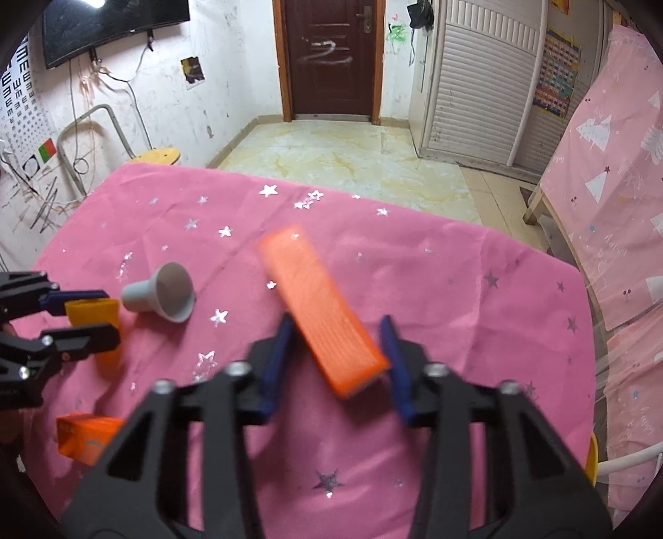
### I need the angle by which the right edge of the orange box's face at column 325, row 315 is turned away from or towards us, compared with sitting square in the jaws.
Towards by 2 deg.

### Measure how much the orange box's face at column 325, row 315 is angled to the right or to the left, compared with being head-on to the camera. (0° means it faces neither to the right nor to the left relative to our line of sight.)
Left by 4 deg.

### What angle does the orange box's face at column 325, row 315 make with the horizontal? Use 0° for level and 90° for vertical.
1 deg.

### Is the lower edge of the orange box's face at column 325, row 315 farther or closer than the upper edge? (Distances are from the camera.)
Closer.

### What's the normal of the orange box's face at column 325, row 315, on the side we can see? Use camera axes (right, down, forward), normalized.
x=-0.04, y=-0.57, z=-0.82

